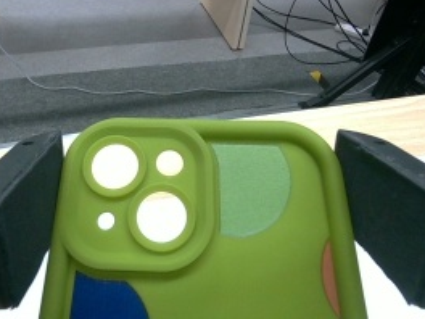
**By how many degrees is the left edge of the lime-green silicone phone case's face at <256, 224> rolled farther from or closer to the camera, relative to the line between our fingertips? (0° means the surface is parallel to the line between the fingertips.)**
Closer to the camera by 1 degree

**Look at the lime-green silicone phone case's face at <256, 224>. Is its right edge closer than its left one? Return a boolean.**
False

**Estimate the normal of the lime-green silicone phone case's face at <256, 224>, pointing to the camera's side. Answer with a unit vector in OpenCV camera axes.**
x=0.13, y=-0.17, z=-0.98

